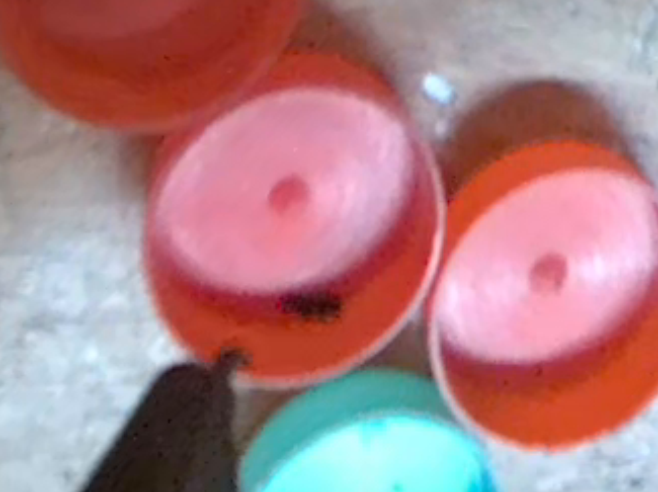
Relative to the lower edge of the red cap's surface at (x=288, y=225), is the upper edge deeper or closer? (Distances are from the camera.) Closer.
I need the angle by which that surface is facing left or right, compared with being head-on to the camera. Right by 4°.
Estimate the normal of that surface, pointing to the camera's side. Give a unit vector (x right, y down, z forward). x=0.09, y=0.57, z=-0.82
